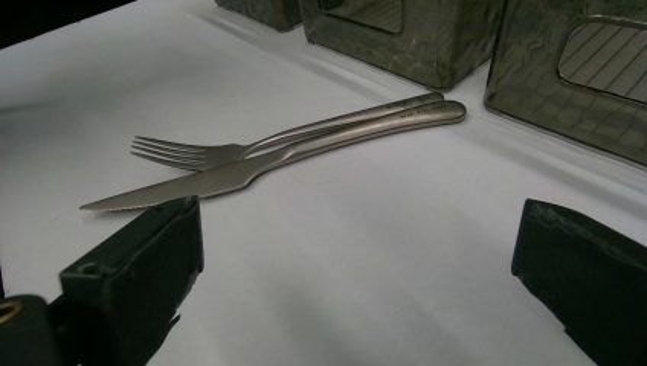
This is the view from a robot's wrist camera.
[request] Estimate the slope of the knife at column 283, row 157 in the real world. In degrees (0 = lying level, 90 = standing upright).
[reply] 0°
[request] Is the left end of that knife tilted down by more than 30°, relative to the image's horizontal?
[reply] Nope
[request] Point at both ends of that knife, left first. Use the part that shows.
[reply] column 85, row 219 and column 463, row 101
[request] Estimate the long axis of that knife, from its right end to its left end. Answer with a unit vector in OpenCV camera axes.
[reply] [-0.95, 0.30, -0.07]
